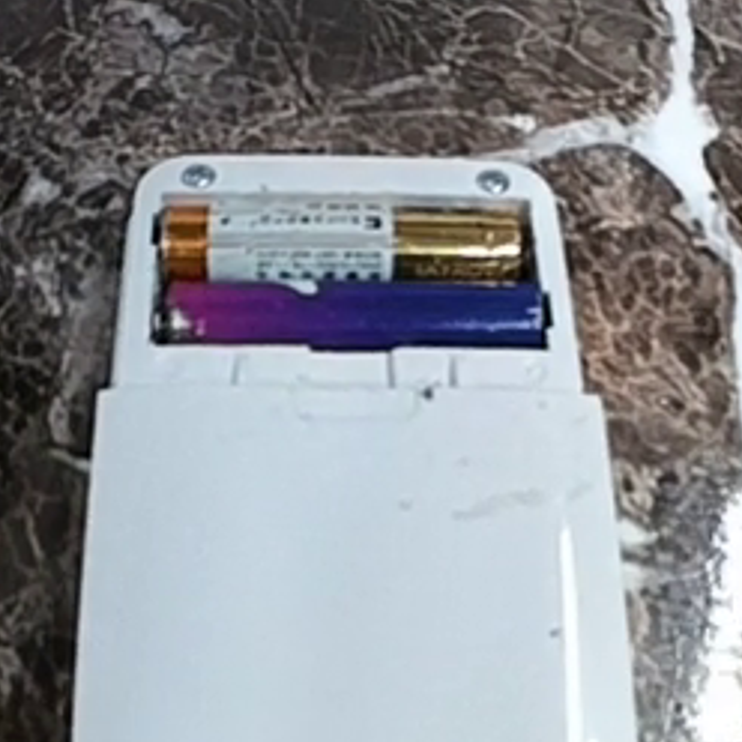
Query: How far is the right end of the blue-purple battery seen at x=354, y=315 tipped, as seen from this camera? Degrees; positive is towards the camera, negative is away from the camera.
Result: -4
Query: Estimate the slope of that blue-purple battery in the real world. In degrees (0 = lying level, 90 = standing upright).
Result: 0°.
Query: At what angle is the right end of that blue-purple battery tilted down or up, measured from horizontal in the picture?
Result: 0°.
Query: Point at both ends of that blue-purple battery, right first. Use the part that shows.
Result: x=546, y=317 and x=162, y=316
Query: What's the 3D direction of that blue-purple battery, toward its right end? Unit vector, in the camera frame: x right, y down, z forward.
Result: (1.00, 0.00, 0.08)
